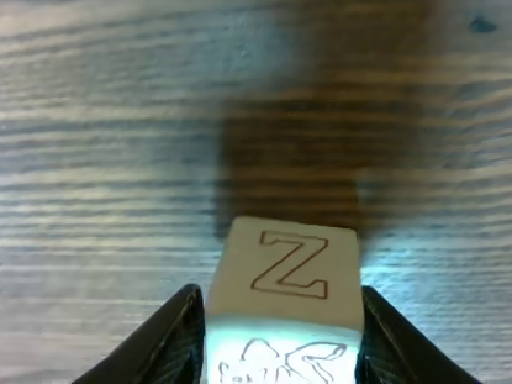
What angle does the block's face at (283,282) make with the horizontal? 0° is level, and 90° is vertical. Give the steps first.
Normal (right, down, forward): (0.07, -0.83, -0.56)
Up: (-0.16, 0.52, -0.84)
Result: 88 degrees
